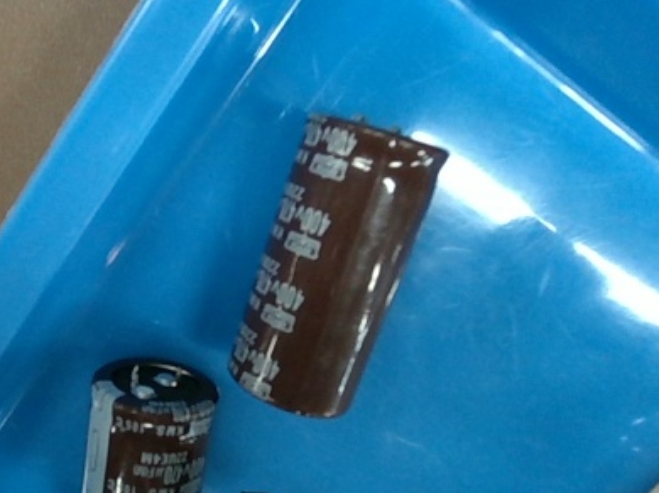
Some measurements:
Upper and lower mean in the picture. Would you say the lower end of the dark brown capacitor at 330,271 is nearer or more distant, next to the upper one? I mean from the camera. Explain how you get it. Ends: lower 287,410; upper 375,126
Axis, upper to lower (right, down, forward): (-0.28, 0.95, 0.16)
Result: more distant
